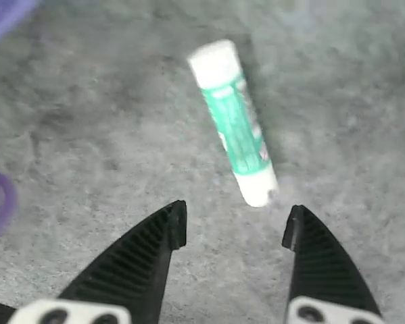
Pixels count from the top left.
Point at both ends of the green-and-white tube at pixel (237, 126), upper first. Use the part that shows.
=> (209, 43) and (264, 205)
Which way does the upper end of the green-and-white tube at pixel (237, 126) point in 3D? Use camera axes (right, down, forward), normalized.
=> (-0.35, -0.81, -0.46)
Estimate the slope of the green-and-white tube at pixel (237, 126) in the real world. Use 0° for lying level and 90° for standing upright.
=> 0 deg
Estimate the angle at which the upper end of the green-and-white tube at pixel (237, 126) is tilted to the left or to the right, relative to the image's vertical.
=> left by 19 deg
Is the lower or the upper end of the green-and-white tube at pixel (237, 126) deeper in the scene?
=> lower
